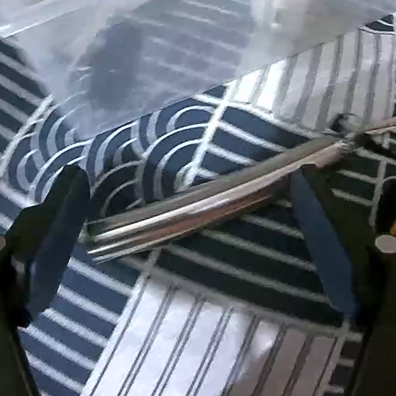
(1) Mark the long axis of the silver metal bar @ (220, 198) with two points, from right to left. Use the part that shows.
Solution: (348, 135) and (88, 249)
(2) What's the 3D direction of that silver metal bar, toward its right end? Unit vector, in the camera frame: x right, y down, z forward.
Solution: (0.91, -0.39, 0.16)
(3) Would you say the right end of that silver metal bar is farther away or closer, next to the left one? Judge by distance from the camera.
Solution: farther away
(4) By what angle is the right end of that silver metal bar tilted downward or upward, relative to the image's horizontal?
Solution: upward by 24 degrees
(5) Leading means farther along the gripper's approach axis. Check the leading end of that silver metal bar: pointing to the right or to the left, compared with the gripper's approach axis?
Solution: to the right
